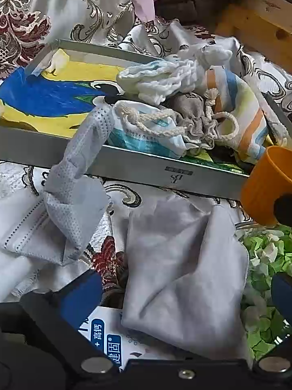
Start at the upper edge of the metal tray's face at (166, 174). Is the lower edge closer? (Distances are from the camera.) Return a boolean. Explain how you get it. Normal (right, down, forward): x=0.01, y=0.70, z=-0.71
Result: false
